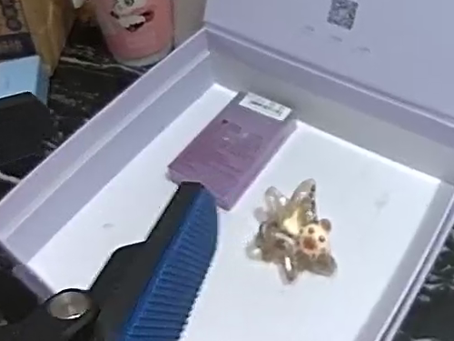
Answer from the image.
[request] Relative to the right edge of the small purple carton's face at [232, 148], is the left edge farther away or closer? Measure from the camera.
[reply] Farther away
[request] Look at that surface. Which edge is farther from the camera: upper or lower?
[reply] The upper edge
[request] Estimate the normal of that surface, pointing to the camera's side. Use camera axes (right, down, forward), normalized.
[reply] [-0.12, -0.62, -0.77]
